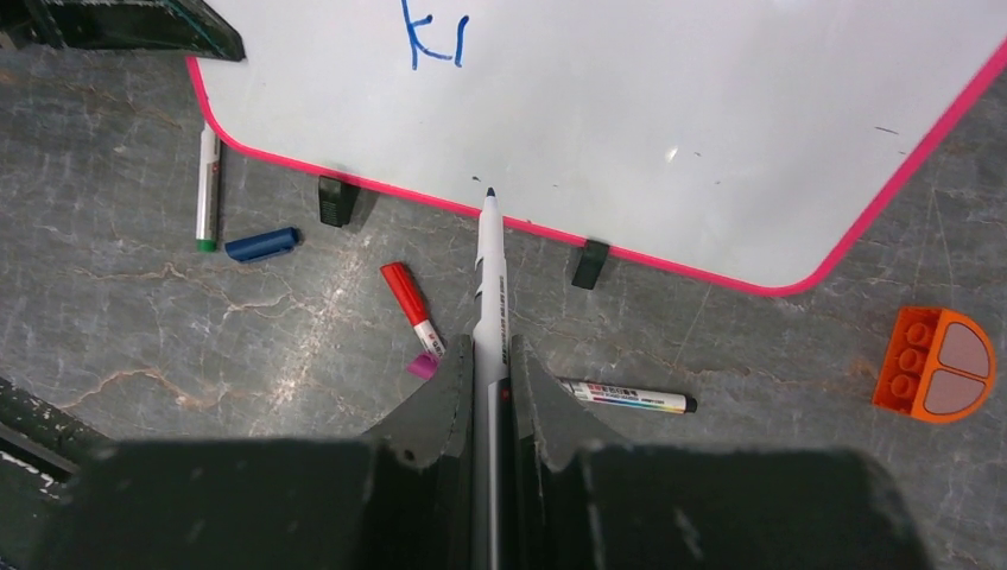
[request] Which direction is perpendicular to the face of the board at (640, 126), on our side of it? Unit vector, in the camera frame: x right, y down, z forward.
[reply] (-0.23, 0.67, -0.71)
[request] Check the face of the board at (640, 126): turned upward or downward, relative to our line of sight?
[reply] Down
